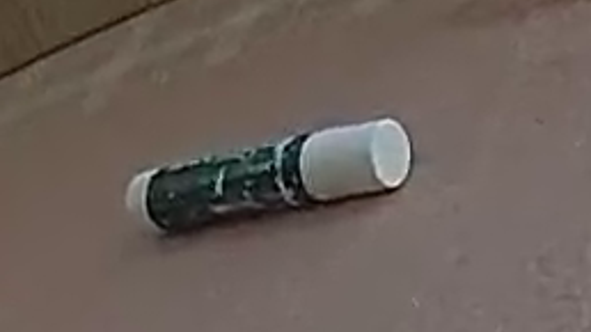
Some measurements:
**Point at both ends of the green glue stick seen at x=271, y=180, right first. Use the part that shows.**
x=413, y=152 and x=130, y=213

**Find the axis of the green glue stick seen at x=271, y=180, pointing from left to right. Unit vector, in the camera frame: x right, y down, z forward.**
x=0.82, y=-0.14, z=-0.56

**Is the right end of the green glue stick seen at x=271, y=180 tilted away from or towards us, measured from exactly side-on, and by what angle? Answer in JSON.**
{"direction": "towards", "degrees": 36}

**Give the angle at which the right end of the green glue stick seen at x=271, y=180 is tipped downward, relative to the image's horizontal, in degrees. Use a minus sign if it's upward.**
-12

